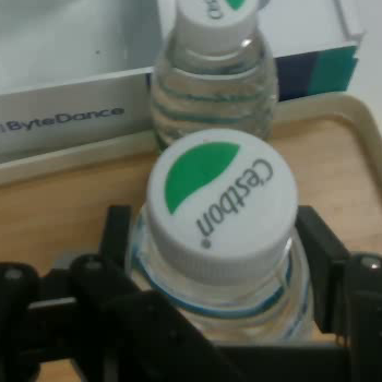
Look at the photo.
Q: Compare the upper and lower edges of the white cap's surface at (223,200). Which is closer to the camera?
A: lower
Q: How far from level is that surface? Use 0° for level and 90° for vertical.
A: 12°
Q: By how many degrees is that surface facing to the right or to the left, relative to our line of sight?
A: 3° right
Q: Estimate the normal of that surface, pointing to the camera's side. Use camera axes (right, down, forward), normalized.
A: (0.00, -0.54, -0.84)
